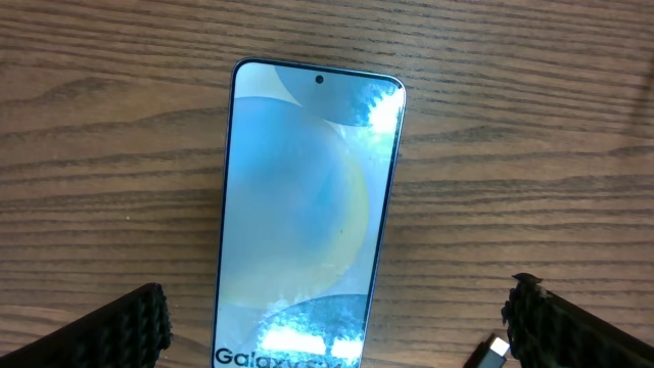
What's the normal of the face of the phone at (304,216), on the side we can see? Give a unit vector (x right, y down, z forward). (-0.01, 0.19, -0.98)
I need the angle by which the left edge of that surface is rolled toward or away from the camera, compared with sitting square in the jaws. 0°
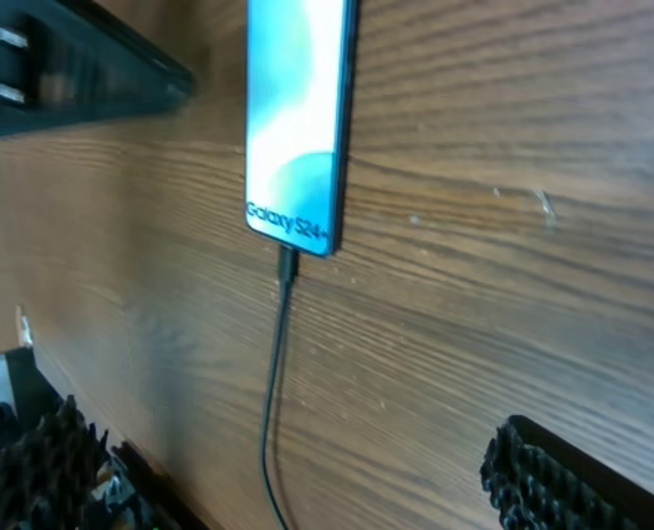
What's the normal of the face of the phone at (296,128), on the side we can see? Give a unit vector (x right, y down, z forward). (-0.69, 0.20, -0.69)
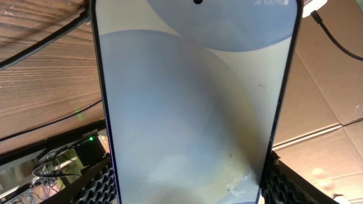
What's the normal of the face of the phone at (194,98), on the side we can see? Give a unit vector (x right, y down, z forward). (-0.03, 0.34, -0.94)
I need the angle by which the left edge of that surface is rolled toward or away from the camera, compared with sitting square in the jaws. away by 1°
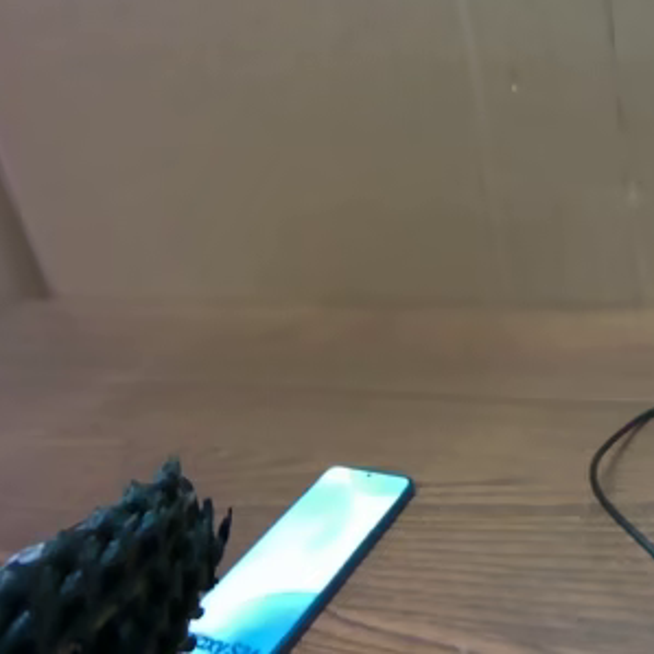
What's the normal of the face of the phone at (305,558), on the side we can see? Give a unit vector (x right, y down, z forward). (-0.29, -0.87, -0.40)
